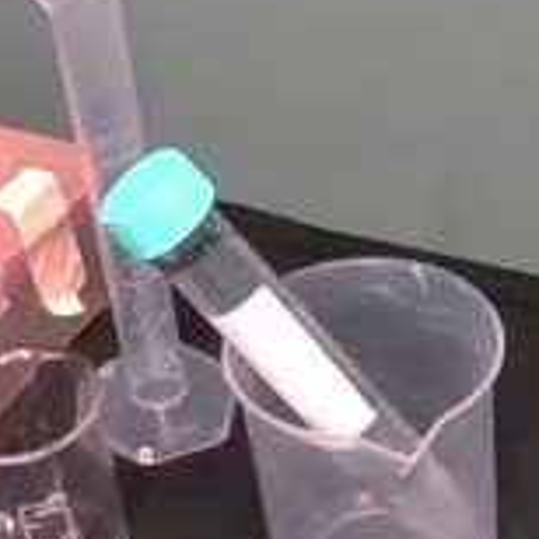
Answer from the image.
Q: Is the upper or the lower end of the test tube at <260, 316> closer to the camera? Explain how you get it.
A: Ends: lower <401, 464>; upper <124, 173>
Axis, upper to lower (right, down, forward): x=0.62, y=0.68, z=0.39
Result: the upper end
